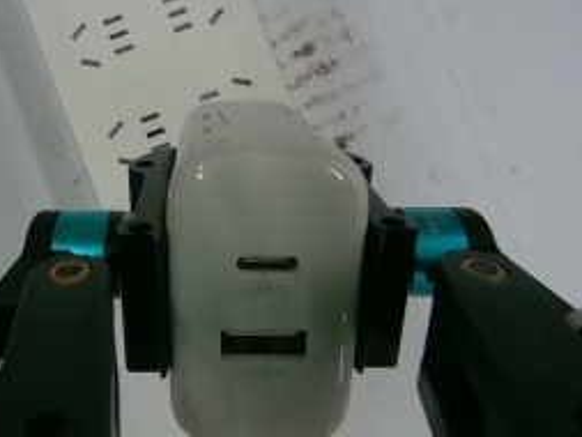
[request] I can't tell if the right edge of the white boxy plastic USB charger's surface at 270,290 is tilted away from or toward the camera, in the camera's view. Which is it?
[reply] Away.
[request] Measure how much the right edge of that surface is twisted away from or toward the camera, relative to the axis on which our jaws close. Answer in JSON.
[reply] {"direction": "none", "degrees": 0}
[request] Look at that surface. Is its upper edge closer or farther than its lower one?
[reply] Closer.
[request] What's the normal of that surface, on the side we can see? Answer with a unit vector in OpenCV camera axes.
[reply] x=0.19, y=0.32, z=-0.93
